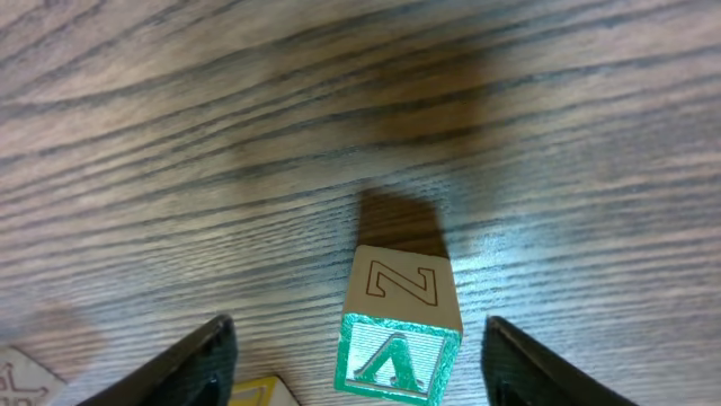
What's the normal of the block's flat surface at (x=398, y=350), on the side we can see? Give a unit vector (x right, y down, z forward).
x=-0.13, y=0.39, z=-0.91

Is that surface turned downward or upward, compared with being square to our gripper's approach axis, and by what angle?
2 degrees upward

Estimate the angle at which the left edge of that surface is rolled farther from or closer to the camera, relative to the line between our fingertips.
8 degrees farther from the camera

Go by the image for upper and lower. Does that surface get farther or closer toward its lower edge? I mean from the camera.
farther

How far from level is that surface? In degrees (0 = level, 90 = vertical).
3 degrees

